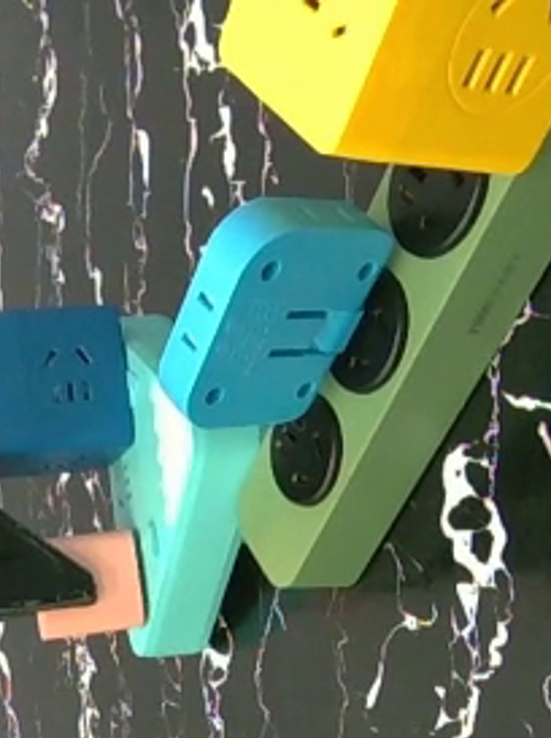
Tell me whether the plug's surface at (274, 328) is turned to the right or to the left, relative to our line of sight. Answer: right
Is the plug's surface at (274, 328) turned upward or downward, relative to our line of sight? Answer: down
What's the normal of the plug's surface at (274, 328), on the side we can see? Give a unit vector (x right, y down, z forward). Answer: [0.56, 0.58, -0.59]
